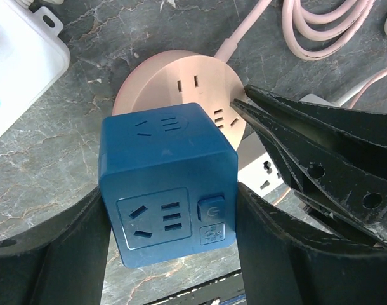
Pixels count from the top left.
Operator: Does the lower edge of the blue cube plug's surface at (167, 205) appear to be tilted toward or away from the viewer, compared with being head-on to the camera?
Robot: Away
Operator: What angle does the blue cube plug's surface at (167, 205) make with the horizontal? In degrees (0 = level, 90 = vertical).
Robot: 10 degrees
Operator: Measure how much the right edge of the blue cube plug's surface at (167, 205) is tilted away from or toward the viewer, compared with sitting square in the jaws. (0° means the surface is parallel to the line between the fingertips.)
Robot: 10 degrees away
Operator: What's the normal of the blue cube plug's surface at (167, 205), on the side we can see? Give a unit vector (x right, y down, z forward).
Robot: (0.23, 0.42, -0.88)
